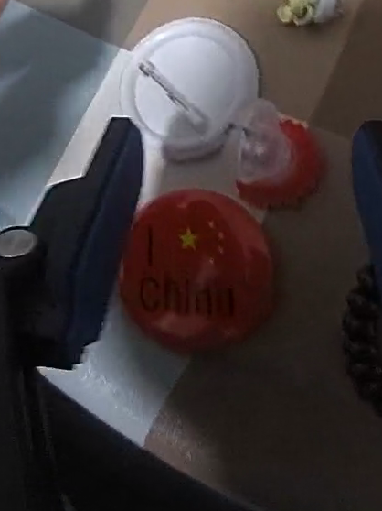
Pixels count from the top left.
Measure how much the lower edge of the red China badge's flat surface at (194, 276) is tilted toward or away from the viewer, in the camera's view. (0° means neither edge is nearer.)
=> 0 degrees
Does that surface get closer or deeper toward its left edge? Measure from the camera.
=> deeper
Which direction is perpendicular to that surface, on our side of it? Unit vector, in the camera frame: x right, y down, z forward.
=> x=-0.41, y=-0.03, z=-0.91
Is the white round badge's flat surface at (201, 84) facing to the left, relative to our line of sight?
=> yes
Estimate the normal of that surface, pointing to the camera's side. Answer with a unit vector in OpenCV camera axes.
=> x=-0.38, y=-0.04, z=-0.92
